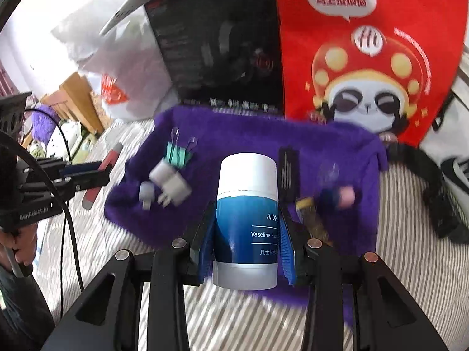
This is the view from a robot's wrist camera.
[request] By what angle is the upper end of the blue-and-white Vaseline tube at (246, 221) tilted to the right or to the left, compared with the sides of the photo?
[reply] 2° to the right
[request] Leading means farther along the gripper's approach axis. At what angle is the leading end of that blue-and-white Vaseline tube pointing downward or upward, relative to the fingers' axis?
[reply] 49° upward
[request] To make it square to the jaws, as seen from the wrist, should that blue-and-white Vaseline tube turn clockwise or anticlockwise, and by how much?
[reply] turn it 2° anticlockwise
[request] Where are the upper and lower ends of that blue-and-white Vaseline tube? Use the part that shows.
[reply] (247, 153) and (244, 290)
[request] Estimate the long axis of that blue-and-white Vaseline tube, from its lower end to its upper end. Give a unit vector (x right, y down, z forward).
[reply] x=0.05, y=-0.94, z=0.35
